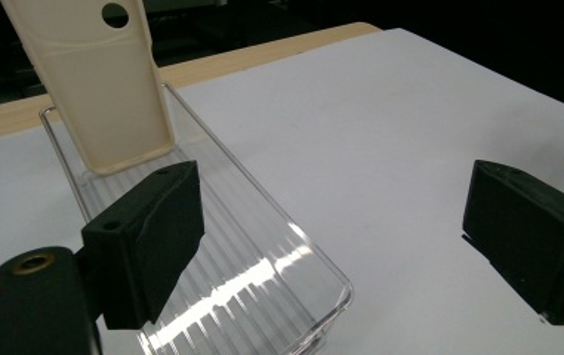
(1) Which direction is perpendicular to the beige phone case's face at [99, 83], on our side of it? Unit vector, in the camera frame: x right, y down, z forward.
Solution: (0.58, 0.54, -0.61)
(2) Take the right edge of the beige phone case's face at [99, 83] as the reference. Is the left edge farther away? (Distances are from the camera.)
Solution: No
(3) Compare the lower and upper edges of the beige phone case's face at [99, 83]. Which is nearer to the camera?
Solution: The upper edge
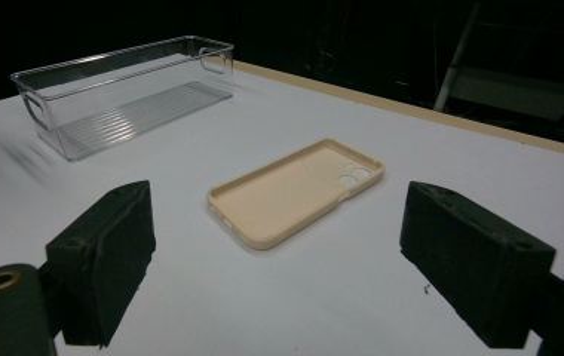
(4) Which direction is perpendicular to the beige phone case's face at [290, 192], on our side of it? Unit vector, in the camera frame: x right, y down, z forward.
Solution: (0.06, -0.81, -0.59)
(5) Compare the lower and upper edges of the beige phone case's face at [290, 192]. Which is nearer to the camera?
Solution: The lower edge
